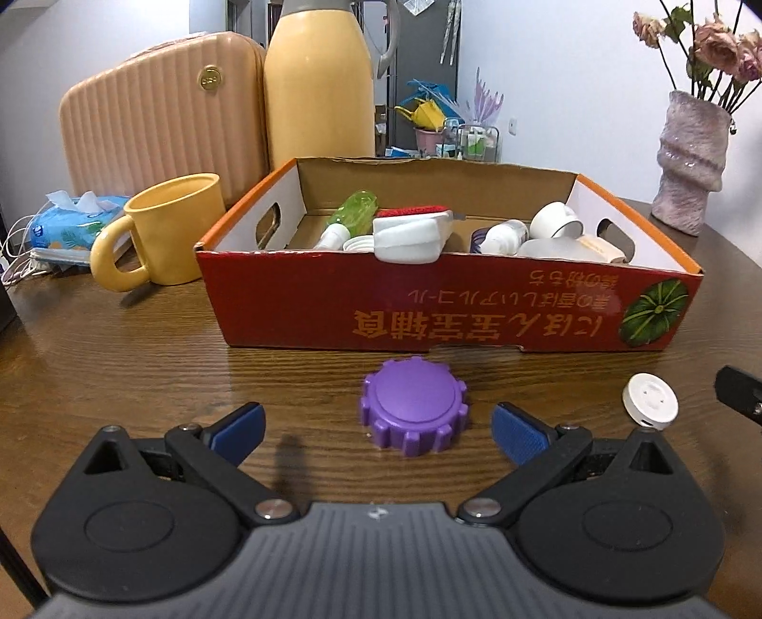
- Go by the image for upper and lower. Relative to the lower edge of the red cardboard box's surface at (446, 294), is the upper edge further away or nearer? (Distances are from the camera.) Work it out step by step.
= Normal (right, down, forward): x=-0.03, y=0.64, z=-0.77
Result: Nearer.
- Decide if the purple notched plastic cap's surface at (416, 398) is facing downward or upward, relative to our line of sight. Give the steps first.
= Normal (right, down, forward): x=0.00, y=-0.78, z=-0.62
Result: Upward.
